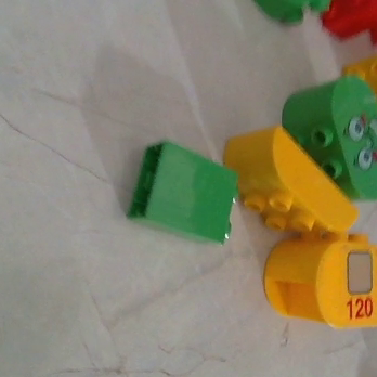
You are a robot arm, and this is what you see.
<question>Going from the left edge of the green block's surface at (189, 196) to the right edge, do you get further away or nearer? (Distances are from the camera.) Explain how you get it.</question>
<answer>Normal (right, down, forward): (0.56, -0.07, -0.83)
Result: further away</answer>
